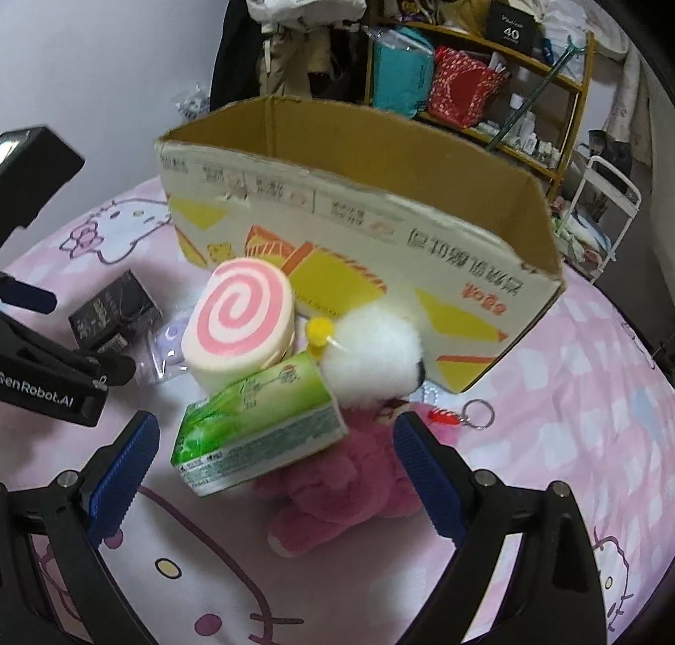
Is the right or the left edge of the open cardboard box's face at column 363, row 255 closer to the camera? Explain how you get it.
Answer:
Normal (right, down, forward): (-0.44, 0.71, -0.55)
Result: Right
